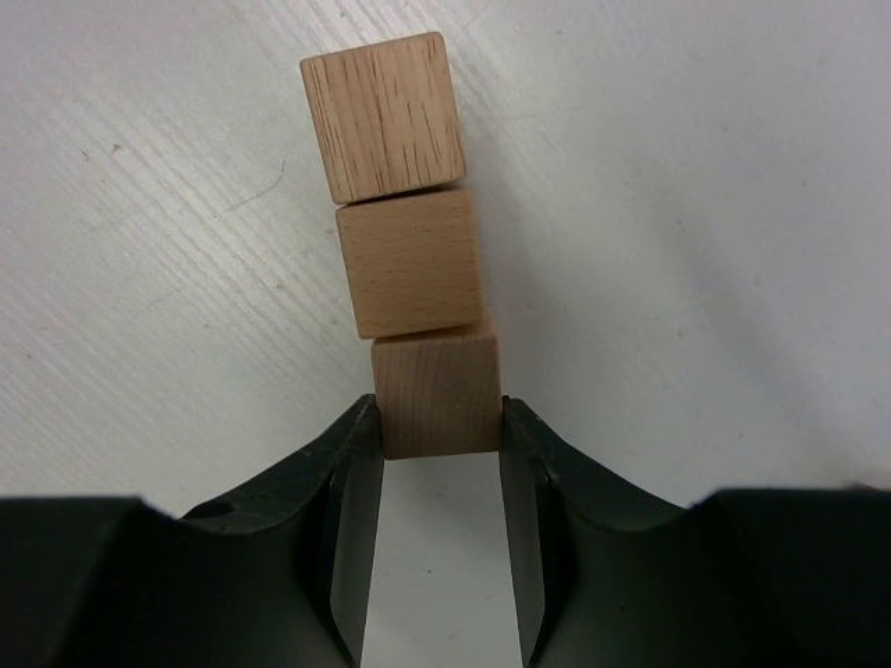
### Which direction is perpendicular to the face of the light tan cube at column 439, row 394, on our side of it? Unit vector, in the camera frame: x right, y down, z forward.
(-0.02, 0.34, -0.94)

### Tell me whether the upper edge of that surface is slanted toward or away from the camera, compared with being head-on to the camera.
toward

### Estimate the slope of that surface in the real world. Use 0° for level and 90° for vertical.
5°

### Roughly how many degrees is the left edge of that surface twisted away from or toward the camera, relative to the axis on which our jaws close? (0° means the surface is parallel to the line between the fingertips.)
away by 1°

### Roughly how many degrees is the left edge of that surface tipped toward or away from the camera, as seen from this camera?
away by 2°

